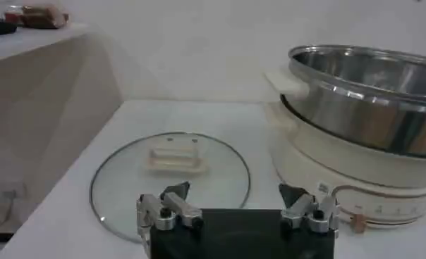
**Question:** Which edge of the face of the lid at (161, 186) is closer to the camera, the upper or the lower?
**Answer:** The lower edge.

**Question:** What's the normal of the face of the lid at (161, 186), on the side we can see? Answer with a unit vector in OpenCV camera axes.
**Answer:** x=0.04, y=-0.84, z=-0.54

